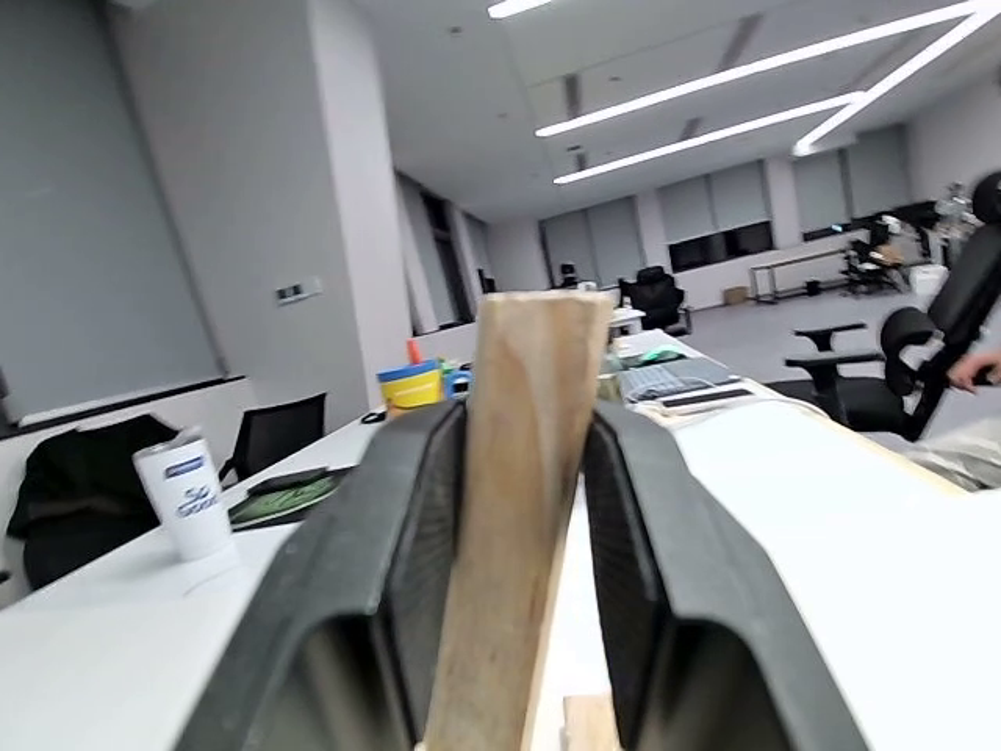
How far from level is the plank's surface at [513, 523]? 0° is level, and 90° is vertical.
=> 89 deg
